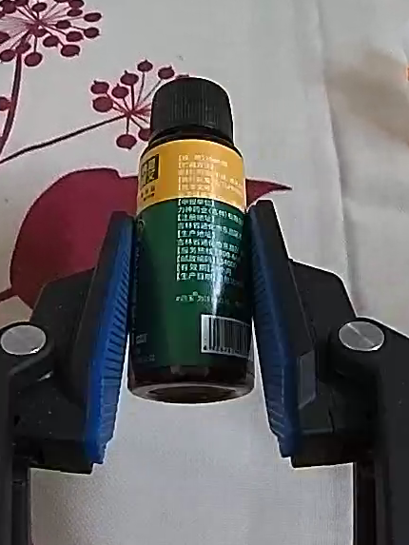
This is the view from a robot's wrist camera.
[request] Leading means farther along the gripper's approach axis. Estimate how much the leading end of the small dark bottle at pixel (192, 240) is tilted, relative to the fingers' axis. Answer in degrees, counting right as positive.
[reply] 0
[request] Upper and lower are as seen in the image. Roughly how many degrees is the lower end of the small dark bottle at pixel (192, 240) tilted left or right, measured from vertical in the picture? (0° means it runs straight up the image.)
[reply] right by 1°
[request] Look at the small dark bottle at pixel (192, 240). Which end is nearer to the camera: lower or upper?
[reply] lower
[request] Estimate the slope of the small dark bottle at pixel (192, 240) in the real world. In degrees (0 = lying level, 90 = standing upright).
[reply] 6°
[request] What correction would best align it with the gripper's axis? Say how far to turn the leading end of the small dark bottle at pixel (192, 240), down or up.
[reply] turn it down by 32°
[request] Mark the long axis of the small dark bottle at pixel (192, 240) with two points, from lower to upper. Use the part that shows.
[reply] (194, 402) and (190, 77)
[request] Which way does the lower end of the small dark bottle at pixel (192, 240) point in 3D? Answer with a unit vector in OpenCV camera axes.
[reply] [0.02, 0.92, -0.40]
